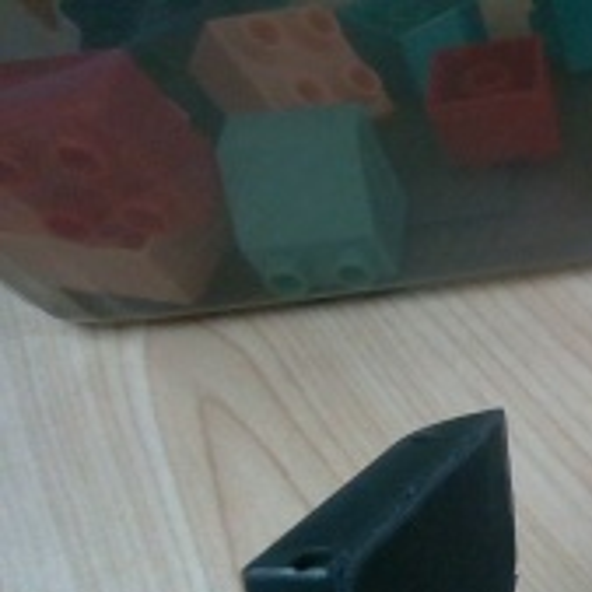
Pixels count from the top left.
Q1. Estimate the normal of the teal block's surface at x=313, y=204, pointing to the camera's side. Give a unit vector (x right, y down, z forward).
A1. x=-0.19, y=0.72, z=-0.67

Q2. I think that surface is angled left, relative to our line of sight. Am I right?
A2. Yes.

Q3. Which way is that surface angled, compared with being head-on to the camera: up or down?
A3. Down.

